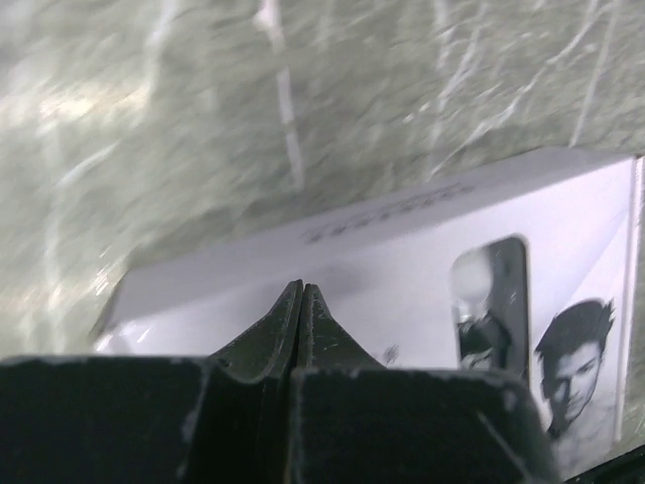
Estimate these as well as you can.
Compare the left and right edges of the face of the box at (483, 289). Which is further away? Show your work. Normal (right, down, forward): (0.30, 0.28, -0.91)
Result: right
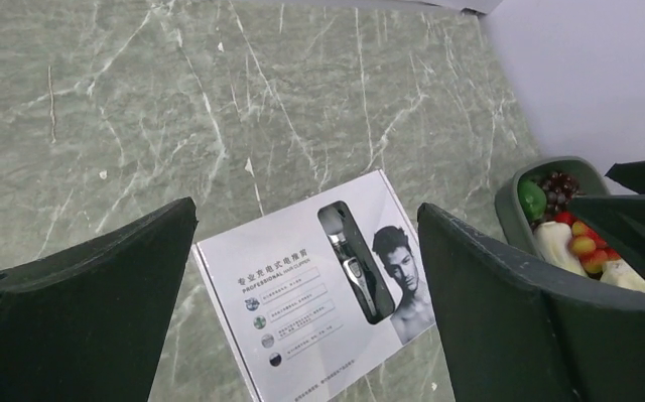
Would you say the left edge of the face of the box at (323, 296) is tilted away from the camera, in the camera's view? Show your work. Normal (right, down, forward): (0.38, -0.28, -0.88)
Result: no
